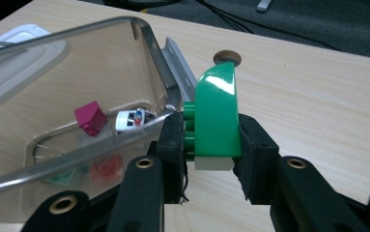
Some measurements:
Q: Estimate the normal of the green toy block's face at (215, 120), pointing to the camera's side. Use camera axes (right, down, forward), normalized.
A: (-0.08, -0.32, -0.94)
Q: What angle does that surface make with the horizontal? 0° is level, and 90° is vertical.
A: 15°
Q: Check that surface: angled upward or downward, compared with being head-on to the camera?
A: upward
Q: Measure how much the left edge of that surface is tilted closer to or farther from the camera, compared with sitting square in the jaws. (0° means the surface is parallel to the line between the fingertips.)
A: farther from the camera by 3°
